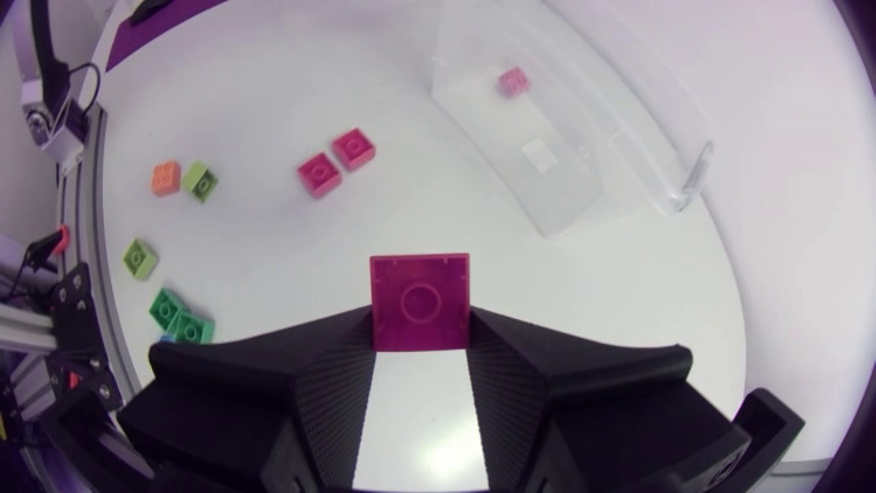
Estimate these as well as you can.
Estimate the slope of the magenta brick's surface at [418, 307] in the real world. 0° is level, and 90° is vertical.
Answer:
19 deg
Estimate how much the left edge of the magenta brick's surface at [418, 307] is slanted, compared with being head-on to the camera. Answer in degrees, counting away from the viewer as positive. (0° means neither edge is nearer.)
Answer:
0
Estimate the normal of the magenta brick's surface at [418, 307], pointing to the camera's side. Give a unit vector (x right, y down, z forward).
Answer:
[0.06, 0.01, -1.00]
